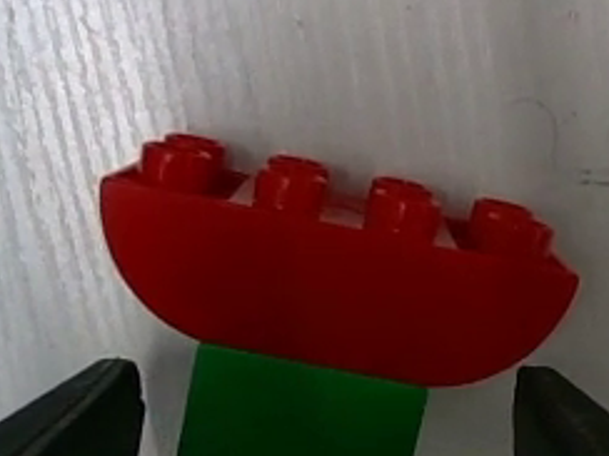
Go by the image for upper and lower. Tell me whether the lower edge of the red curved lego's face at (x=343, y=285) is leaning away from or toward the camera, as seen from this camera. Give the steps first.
Normal (right, down, forward): x=-0.05, y=0.17, z=-0.98
Result: Away from the camera

